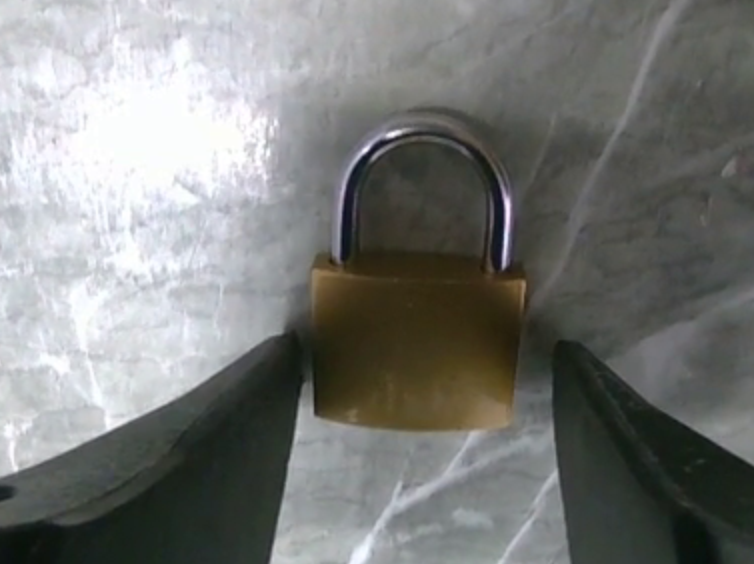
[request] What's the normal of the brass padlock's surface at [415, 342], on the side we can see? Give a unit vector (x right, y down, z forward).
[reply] (-0.09, 0.37, -0.92)
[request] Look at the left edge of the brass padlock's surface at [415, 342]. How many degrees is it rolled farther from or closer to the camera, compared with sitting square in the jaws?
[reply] 1 degree closer to the camera
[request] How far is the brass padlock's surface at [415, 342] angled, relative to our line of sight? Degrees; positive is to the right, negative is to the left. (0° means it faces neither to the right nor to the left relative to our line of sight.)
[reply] -3
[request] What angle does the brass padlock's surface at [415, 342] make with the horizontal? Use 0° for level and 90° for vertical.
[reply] 7 degrees
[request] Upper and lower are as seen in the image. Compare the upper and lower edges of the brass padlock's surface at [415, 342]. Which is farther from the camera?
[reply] The lower edge
